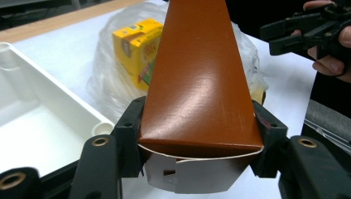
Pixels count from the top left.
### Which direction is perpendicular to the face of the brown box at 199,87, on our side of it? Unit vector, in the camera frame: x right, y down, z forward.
x=0.02, y=-0.62, z=-0.78

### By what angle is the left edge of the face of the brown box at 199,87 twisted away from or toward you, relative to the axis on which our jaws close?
toward by 1°

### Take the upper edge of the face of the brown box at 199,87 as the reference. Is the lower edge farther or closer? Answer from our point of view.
closer

